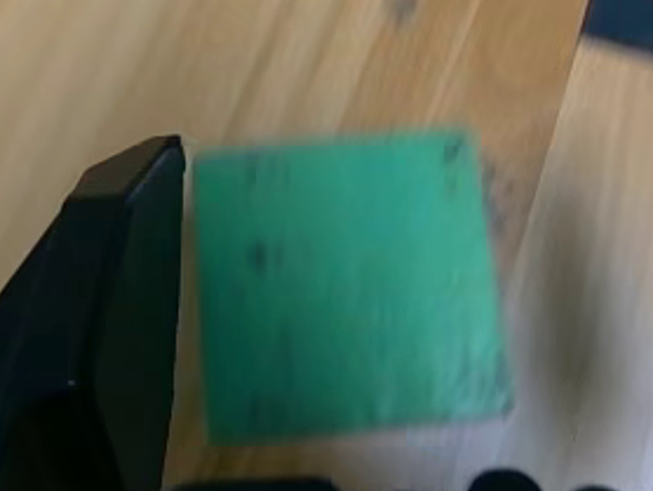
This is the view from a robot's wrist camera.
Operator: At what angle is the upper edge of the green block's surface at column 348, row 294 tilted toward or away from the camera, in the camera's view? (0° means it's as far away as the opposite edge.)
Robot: 11° away from the camera
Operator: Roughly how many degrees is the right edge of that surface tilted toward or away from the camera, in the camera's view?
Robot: 1° away from the camera
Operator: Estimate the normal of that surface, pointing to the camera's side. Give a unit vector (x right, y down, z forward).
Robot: x=0.00, y=-0.23, z=-0.97
